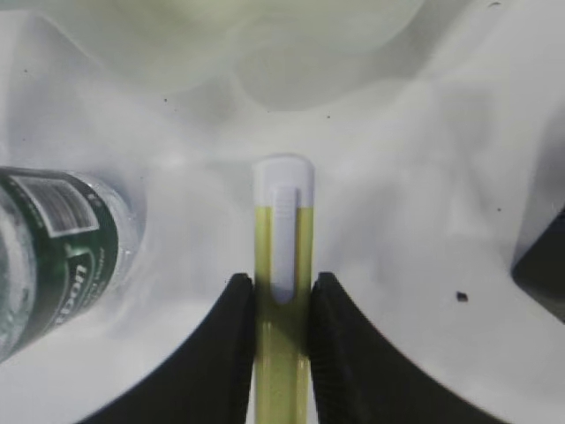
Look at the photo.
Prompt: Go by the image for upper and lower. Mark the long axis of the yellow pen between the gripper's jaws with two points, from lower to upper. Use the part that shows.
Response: x=281, y=423 and x=286, y=154

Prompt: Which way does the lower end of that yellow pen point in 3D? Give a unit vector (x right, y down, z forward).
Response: (-0.02, 1.00, 0.01)

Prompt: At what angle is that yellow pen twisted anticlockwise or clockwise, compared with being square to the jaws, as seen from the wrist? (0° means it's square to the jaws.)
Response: 2 deg clockwise.

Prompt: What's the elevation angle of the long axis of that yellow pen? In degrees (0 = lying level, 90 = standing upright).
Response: 3 deg.

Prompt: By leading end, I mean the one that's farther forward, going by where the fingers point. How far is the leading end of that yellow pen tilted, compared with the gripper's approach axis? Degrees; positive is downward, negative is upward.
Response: -64

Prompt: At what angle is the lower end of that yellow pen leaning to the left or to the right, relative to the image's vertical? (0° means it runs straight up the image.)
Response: 1 deg to the left.

